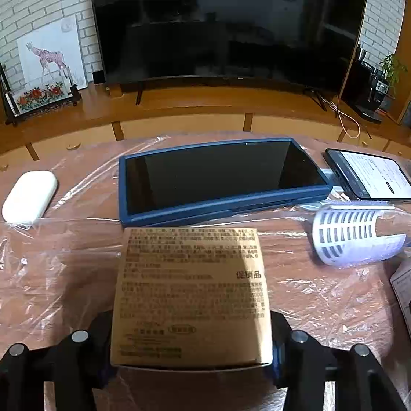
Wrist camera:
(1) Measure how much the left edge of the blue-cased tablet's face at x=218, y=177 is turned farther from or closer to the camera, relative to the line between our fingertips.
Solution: 1 deg farther
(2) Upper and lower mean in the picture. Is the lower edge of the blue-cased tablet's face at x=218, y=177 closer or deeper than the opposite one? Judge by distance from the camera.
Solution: Closer
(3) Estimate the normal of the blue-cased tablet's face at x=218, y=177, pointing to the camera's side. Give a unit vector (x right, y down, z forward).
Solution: x=0.05, y=-0.64, z=-0.77
